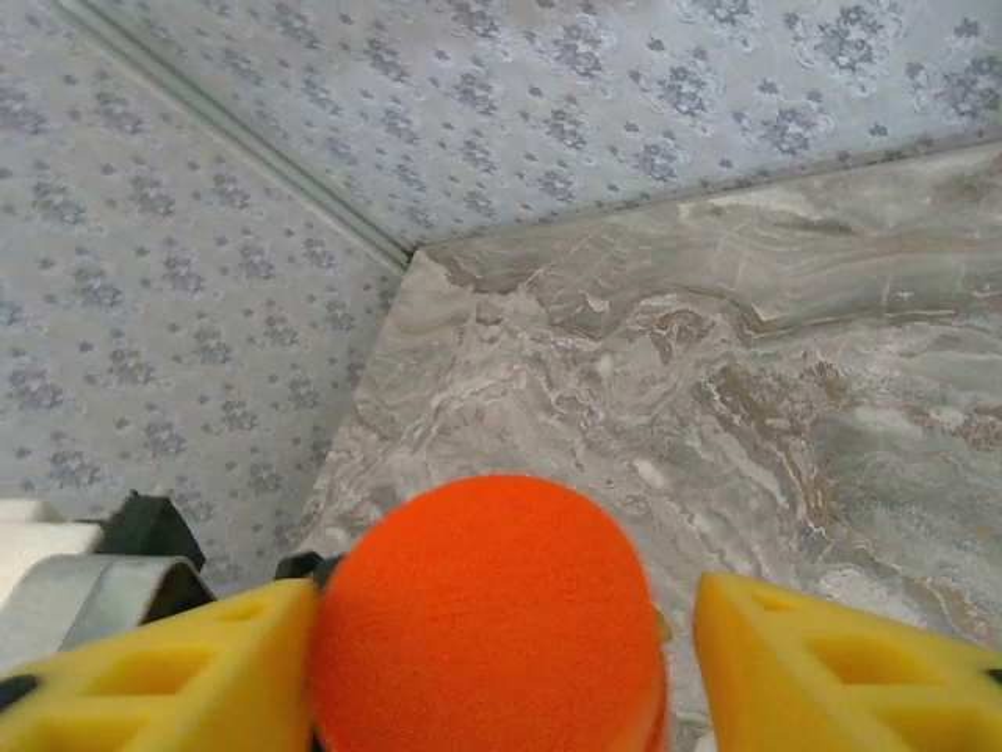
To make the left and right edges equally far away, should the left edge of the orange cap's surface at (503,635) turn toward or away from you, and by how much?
turn it 2° away from me

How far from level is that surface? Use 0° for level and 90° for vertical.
41°

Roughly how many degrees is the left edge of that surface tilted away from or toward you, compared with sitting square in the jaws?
3° toward

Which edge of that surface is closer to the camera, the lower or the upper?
lower

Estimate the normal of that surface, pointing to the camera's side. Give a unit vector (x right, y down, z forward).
x=0.03, y=-0.68, z=-0.73

